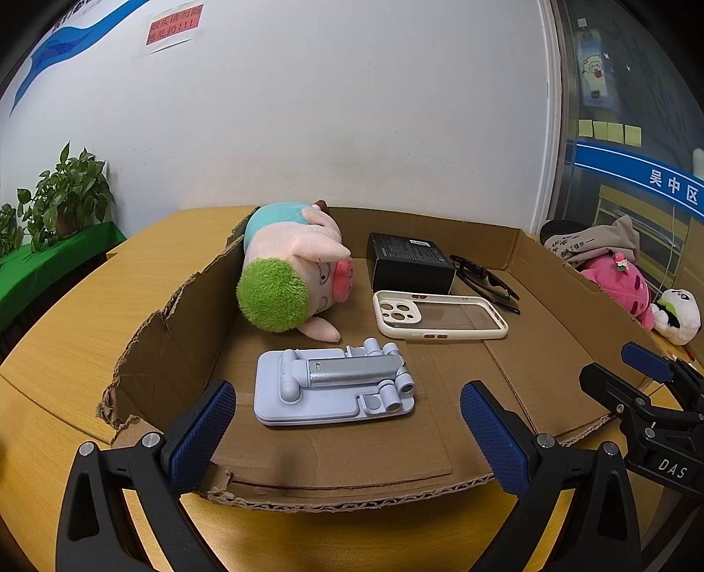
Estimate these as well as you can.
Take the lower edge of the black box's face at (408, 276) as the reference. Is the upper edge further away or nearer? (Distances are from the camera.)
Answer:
Nearer.
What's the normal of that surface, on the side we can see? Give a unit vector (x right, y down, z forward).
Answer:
[0.02, 0.45, -0.90]
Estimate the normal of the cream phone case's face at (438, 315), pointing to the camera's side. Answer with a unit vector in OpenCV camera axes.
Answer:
[0.10, -0.86, -0.50]
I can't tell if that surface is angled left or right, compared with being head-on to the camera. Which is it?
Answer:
Right.
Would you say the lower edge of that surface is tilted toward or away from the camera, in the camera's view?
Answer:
Toward the camera.
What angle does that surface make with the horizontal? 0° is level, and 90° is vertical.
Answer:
3 deg.
